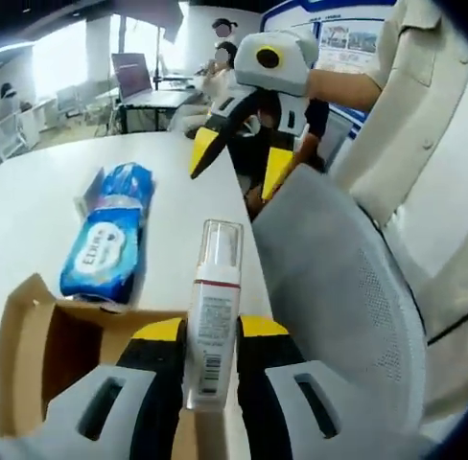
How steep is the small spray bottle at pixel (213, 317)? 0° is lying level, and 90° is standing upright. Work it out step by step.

Ends: upper (222, 221); lower (202, 411)
Axis, lower to upper (right, down, forward): [0.05, -0.86, 0.50]
Up: [0.15, -0.67, -0.72]
Result: 13 deg

